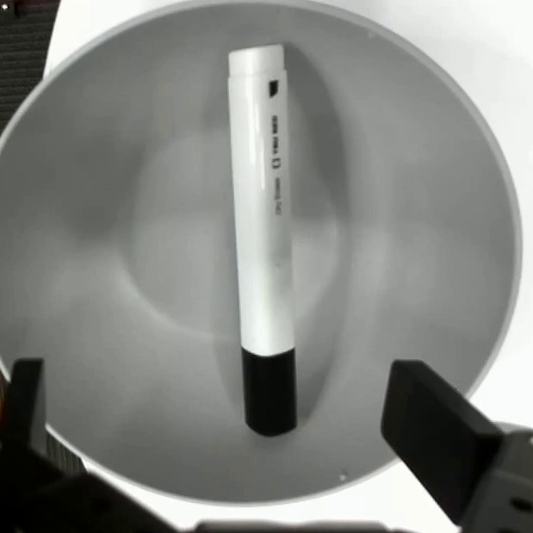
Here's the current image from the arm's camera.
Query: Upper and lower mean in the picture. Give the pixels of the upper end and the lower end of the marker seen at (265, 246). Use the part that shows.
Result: (257, 47) and (273, 435)
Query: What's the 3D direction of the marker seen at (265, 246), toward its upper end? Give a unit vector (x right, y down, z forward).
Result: [-0.05, -0.94, -0.34]
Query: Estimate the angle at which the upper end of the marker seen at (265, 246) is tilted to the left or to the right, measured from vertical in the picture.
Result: 2° left
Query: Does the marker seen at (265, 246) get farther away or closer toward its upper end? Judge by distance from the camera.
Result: closer
